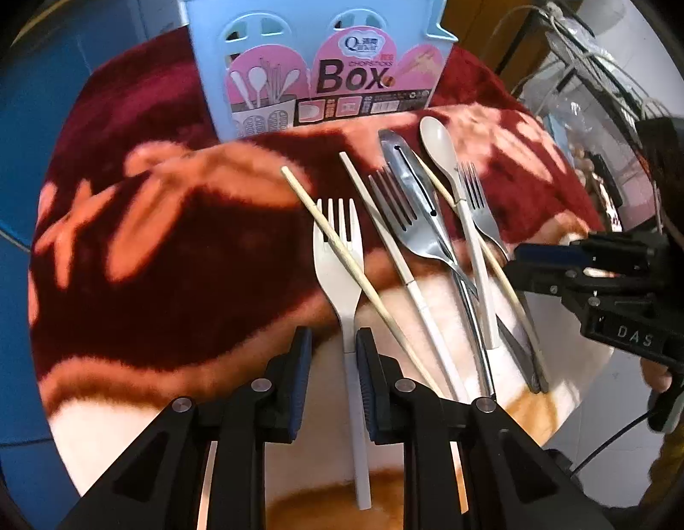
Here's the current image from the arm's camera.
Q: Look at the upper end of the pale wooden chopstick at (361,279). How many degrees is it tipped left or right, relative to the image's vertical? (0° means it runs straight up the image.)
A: left by 34°
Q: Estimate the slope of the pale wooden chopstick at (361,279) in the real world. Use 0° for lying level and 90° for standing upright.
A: 4°
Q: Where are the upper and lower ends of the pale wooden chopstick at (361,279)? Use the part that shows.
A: (282,166) and (437,393)
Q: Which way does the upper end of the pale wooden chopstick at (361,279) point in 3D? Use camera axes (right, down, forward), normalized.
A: (-0.56, -0.82, 0.12)
